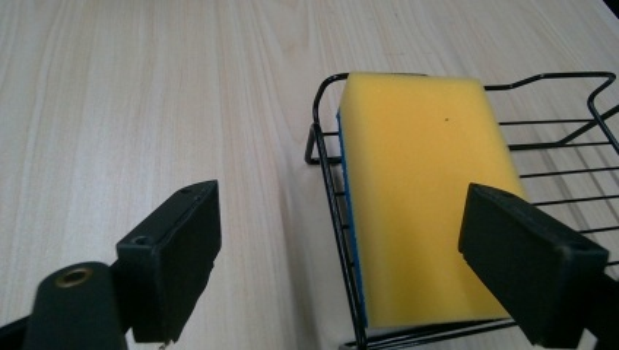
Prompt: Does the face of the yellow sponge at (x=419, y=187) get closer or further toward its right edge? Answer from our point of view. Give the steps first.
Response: Normal (right, down, forward): (0.12, -0.39, -0.91)
Result: Further

